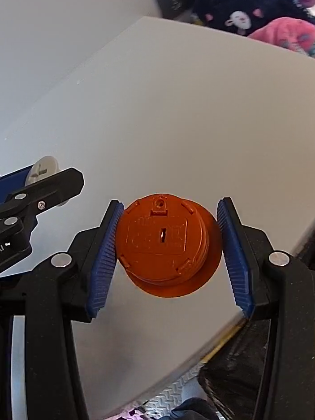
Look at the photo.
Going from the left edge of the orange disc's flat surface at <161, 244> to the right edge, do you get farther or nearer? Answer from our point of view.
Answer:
nearer
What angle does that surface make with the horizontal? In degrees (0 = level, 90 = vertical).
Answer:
10°
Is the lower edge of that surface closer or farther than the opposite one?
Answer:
closer
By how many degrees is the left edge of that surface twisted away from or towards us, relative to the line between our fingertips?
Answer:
away by 11°
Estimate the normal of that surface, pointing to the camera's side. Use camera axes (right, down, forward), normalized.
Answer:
(-0.23, -0.32, -0.92)
